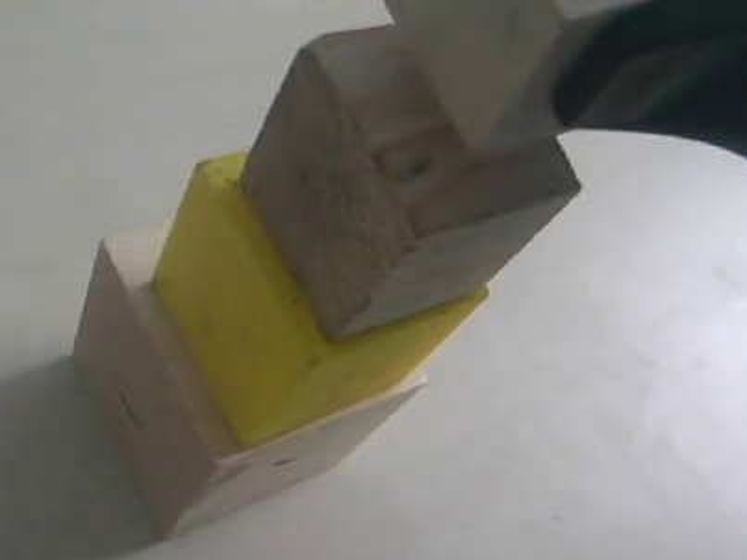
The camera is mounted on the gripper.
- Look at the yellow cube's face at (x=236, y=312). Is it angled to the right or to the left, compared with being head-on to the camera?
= to the left
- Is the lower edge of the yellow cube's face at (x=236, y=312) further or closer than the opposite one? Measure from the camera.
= further
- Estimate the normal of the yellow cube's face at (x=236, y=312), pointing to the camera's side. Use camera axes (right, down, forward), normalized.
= x=-0.77, y=0.26, z=-0.59
